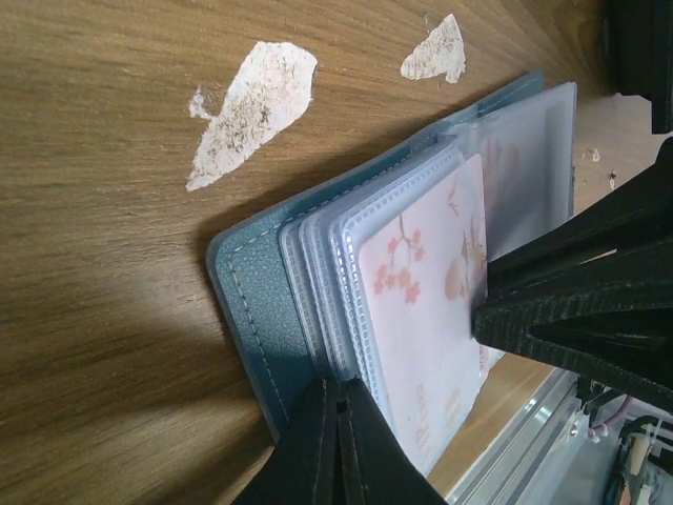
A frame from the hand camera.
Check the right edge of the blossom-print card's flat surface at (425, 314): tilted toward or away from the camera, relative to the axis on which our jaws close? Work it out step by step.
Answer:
Normal (right, down, forward): x=0.72, y=0.19, z=-0.66
Line between the fingertips: x=1.00, y=-0.01, z=0.00
Result: Away.
